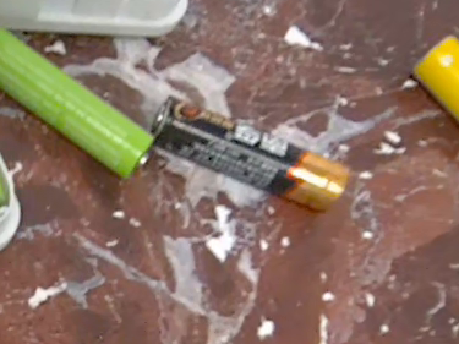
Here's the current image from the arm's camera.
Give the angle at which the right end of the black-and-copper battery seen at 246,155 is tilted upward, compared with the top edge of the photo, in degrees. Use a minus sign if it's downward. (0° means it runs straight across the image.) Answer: -22
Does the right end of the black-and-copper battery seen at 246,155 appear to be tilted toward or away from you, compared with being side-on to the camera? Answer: Away from me.
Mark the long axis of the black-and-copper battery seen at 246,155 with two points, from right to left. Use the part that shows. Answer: 343,193 and 155,119
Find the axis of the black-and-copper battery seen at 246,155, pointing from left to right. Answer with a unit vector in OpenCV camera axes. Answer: [0.90, 0.39, 0.19]
